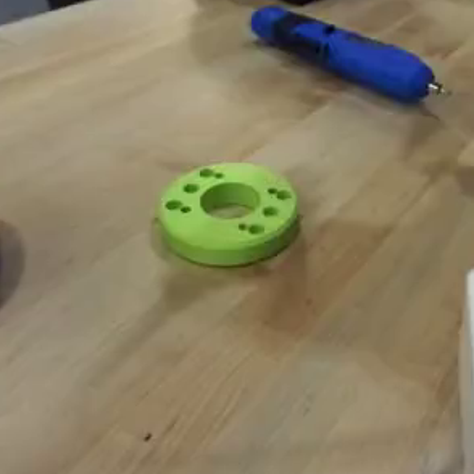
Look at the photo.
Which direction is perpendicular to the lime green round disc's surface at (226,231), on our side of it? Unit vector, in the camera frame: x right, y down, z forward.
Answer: [-0.06, -0.73, -0.68]
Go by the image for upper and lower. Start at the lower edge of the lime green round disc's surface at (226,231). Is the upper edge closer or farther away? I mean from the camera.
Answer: farther away
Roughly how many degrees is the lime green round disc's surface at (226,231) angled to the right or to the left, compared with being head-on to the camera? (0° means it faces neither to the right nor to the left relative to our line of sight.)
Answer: to the left by 6 deg
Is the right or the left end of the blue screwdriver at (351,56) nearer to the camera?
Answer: the right end
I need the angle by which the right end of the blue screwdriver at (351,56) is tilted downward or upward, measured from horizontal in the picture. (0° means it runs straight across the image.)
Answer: downward by 22 deg
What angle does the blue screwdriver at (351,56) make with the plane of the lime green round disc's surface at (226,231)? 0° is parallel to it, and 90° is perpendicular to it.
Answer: 1 deg
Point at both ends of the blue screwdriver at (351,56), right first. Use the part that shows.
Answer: (443,94) and (252,16)
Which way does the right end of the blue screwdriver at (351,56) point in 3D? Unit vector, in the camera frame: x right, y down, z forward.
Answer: [0.72, 0.43, -0.55]
